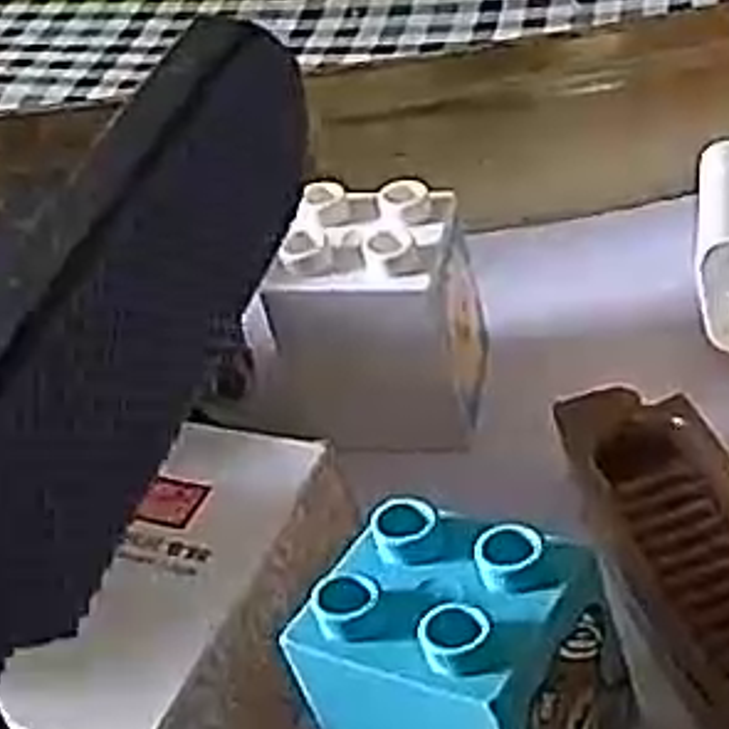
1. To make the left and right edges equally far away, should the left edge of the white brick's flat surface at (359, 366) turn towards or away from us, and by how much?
turn it 13 degrees towards us
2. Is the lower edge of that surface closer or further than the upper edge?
further
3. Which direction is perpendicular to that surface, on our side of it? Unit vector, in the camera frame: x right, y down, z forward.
[-0.17, 0.64, -0.75]
